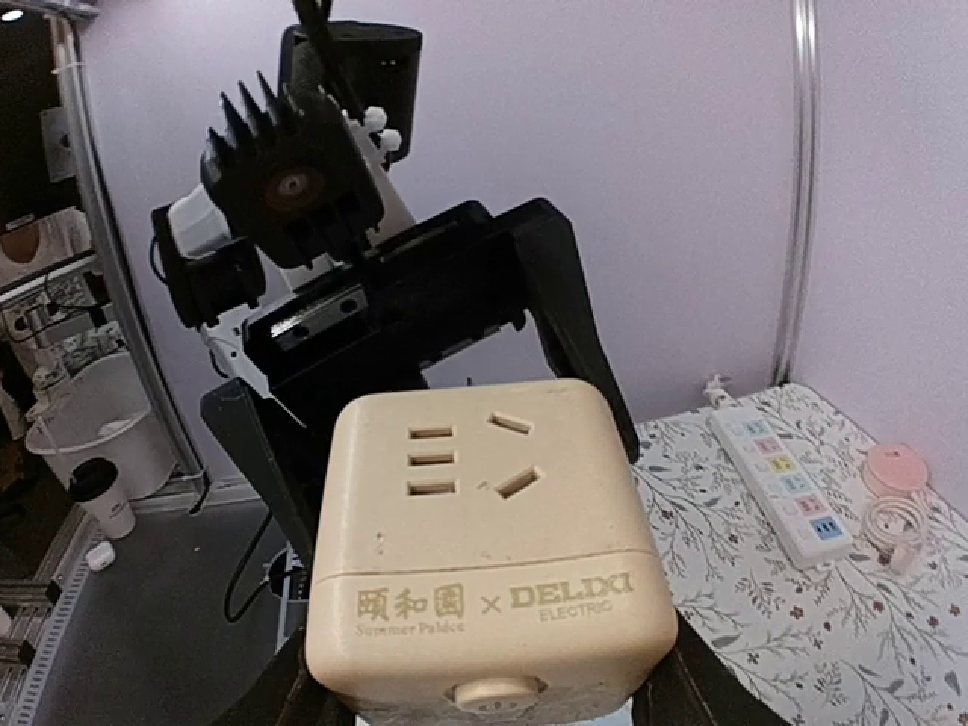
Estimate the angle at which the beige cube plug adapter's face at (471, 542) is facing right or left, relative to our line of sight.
left by 4°
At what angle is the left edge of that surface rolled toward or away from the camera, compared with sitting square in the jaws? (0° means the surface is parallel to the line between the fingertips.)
away by 1°
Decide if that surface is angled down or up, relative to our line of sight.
up
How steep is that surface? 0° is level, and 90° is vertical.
12°
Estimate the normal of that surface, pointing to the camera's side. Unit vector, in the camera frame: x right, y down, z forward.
[-0.04, -0.77, -0.64]
